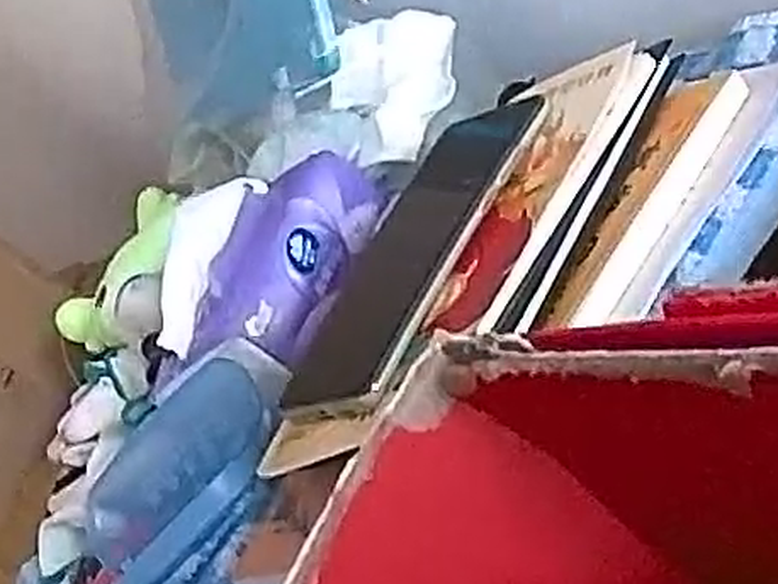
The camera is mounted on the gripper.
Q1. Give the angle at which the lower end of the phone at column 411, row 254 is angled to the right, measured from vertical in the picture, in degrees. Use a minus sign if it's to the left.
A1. -31

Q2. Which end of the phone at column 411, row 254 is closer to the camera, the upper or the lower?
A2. The lower end

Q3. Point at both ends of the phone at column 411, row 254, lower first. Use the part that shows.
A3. column 313, row 429 and column 520, row 86

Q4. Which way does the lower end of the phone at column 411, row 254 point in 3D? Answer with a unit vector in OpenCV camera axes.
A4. x=-0.45, y=0.81, z=-0.38

